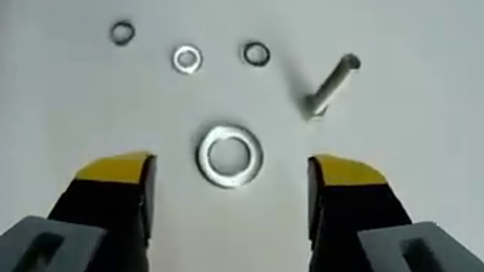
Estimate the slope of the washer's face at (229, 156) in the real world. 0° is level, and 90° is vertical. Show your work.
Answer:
Normal (right, down, forward): [0.11, -0.24, -0.96]
Up: [0.11, -0.25, -0.96]
Result: 1°.
